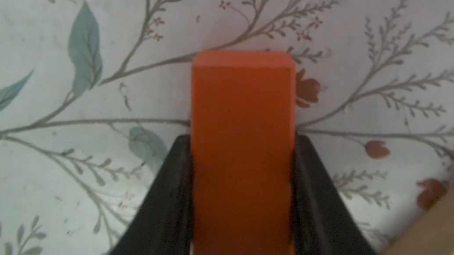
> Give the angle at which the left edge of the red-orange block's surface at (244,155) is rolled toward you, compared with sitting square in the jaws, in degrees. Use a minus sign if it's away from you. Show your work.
Normal (right, down, forward): (-0.05, 0.46, -0.88)
Line between the fingertips: (1.00, 0.00, -0.04)
Result: -1
